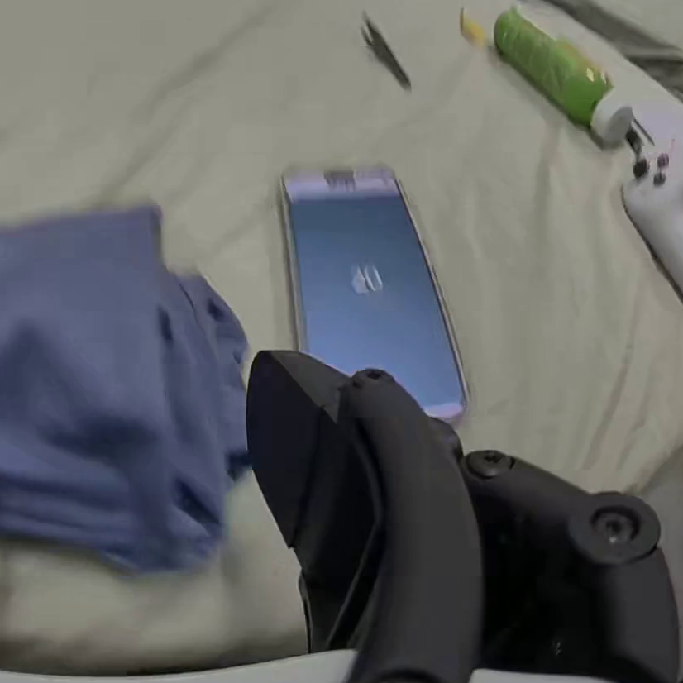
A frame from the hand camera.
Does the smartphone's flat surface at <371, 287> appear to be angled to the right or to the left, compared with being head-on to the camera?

Right

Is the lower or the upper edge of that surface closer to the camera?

Lower

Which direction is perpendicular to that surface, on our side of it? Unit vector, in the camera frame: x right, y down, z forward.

x=0.22, y=-0.48, z=-0.85

